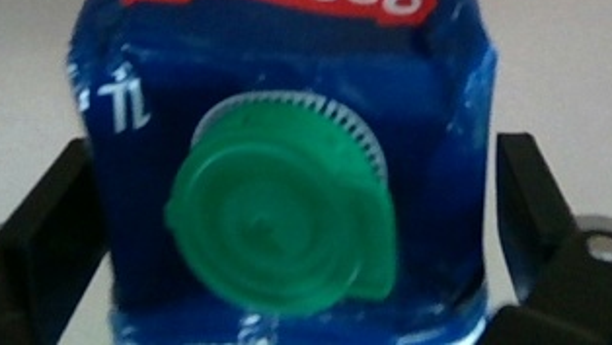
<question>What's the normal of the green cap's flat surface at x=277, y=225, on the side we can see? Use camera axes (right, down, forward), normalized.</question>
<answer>(-0.08, 0.60, -0.80)</answer>
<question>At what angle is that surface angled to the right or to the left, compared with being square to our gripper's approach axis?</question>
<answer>left by 2°</answer>
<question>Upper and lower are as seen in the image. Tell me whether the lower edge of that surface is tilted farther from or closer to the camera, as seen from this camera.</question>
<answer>farther</answer>
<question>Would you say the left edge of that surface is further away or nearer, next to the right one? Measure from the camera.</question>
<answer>further away</answer>
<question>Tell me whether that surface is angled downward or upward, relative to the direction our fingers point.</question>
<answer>down</answer>
